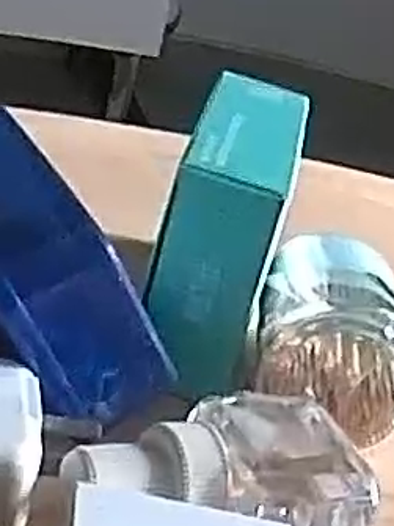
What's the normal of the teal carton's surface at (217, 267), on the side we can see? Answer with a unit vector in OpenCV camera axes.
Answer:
[-0.14, 0.35, -0.93]
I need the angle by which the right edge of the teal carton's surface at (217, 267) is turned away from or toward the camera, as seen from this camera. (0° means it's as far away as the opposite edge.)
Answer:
7 degrees toward the camera
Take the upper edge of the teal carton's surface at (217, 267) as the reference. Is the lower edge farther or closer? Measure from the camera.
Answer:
farther
